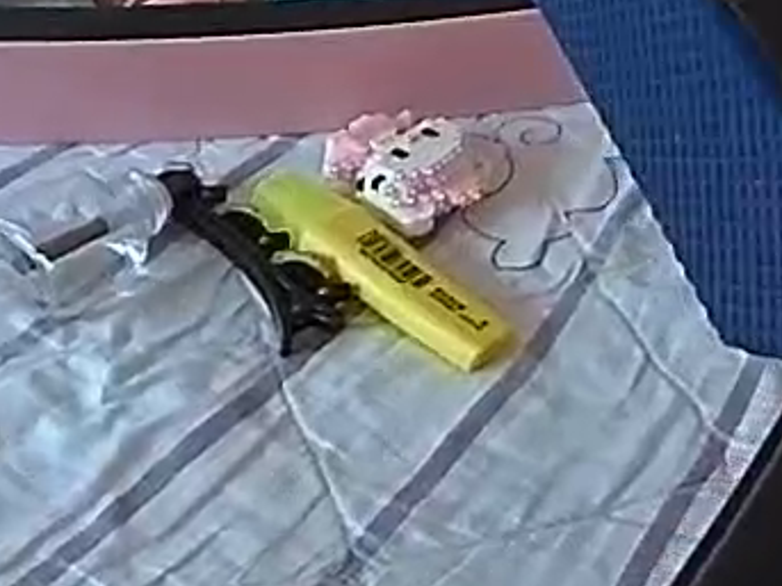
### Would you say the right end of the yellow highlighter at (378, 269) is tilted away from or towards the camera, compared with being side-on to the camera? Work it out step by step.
Ends: right (497, 361); left (261, 173)
Axis, left to right (right, down, forward): (0.70, 0.61, -0.38)
Result: Towards

